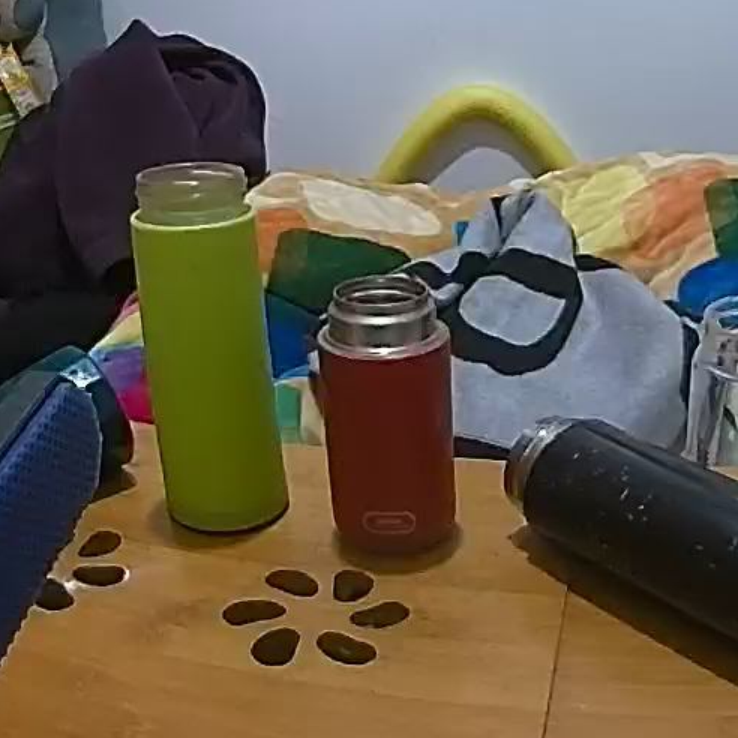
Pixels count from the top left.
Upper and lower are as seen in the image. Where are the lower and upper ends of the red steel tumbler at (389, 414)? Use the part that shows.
(395, 553) and (385, 275)

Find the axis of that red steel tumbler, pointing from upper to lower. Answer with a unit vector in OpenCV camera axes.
x=0.03, y=0.95, z=0.30

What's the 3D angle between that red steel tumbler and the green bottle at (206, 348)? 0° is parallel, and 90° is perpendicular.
4 degrees

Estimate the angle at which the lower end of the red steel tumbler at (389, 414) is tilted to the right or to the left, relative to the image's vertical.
2 degrees to the right

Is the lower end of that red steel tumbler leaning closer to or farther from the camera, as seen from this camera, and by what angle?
21 degrees farther from the camera

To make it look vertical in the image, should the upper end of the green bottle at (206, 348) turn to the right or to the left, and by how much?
turn it 6 degrees to the right

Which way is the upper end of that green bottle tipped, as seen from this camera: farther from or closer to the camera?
closer to the camera

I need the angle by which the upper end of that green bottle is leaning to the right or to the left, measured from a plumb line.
1 degree to the right

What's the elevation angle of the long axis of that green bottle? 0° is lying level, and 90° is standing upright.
87 degrees

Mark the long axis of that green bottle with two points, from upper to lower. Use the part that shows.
(190, 162) and (230, 532)

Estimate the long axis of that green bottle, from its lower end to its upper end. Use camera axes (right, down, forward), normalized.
x=-0.05, y=-0.93, z=-0.37

